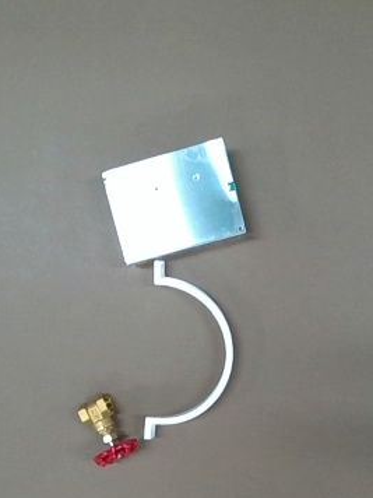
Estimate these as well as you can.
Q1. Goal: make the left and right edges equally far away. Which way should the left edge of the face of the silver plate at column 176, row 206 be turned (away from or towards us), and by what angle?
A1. turn it towards us by 7 degrees

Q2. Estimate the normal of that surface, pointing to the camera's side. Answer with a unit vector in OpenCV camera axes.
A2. x=-0.11, y=-0.02, z=-0.99

